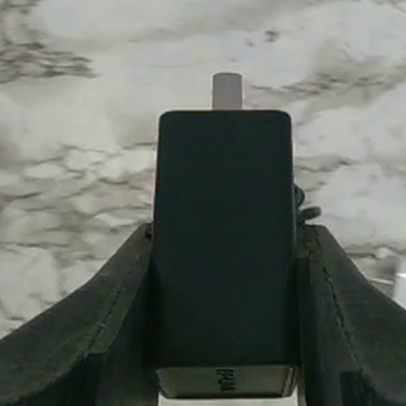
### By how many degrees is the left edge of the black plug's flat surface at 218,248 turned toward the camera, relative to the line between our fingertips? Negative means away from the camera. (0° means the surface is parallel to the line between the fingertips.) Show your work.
Normal (right, down, forward): (-0.10, -0.37, -0.93)
Line between the fingertips: (0.99, -0.01, -0.11)
Result: 1

